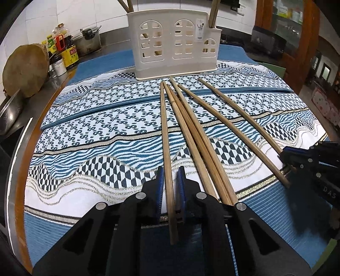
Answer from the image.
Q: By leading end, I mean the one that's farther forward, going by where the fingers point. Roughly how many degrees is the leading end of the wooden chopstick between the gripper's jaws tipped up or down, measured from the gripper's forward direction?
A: up by 38°
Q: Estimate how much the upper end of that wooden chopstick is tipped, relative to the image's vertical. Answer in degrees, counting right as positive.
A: -5
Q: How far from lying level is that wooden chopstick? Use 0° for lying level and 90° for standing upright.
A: 0°
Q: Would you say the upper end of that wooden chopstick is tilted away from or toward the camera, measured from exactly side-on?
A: away
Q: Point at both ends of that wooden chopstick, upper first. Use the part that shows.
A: (161, 82) and (174, 244)
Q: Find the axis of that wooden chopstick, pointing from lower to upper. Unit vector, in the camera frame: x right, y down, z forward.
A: (-0.08, -0.81, 0.59)
